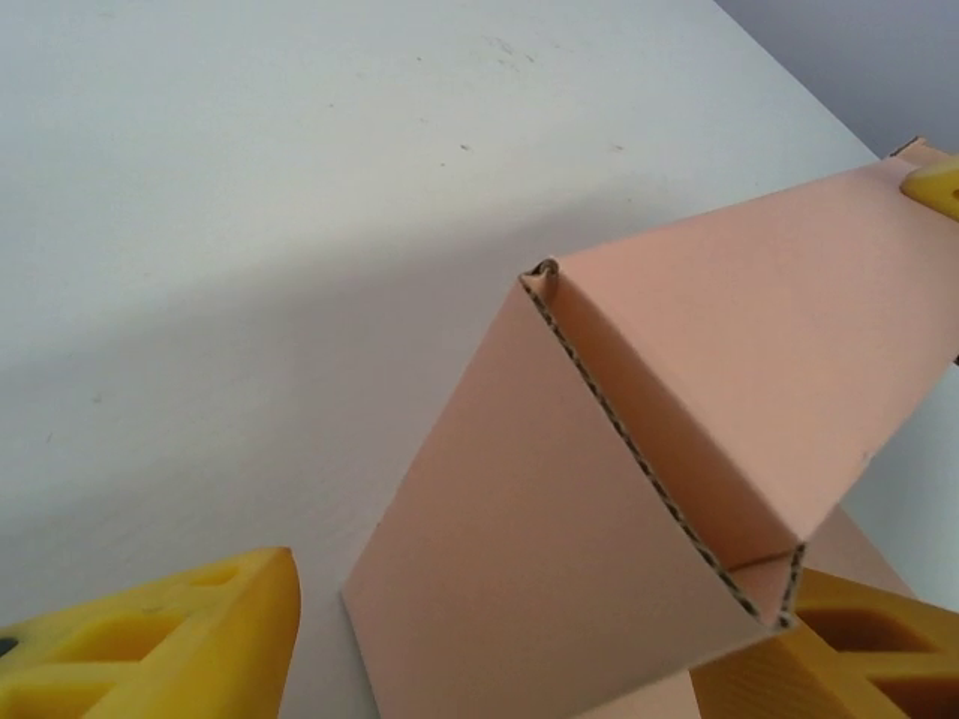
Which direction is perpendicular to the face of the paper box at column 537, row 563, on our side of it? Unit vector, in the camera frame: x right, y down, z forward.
x=-0.81, y=0.13, z=-0.57
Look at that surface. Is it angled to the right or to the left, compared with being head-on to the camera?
Left
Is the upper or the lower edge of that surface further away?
Lower
